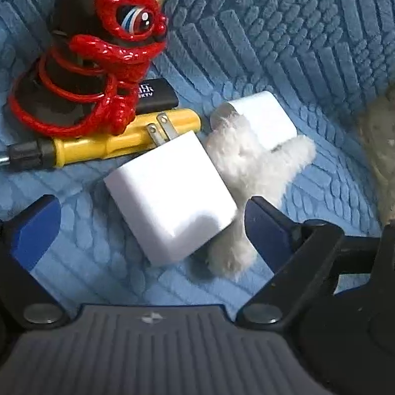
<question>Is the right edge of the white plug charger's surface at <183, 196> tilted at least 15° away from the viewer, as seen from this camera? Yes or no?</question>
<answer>yes</answer>
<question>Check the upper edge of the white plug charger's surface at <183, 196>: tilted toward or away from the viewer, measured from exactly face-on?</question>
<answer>away from the viewer</answer>
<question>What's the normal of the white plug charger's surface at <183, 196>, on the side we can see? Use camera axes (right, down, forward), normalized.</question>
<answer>[0.45, -0.14, -0.88]</answer>
